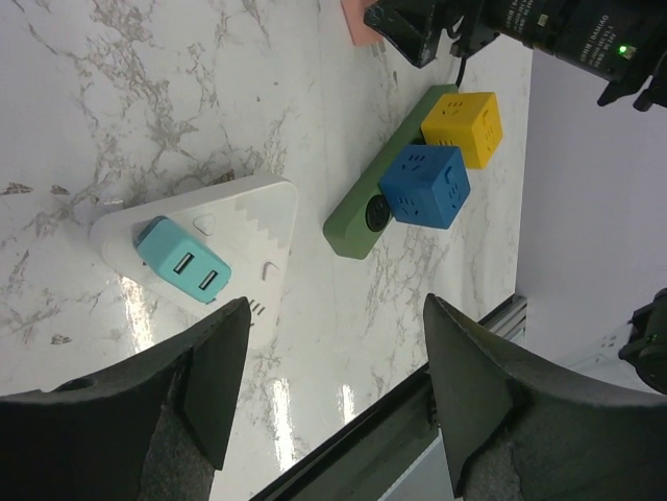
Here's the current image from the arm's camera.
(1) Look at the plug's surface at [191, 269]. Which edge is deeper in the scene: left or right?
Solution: Right
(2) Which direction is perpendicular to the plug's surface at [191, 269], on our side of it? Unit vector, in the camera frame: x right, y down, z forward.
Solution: x=0.61, y=0.30, z=-0.74
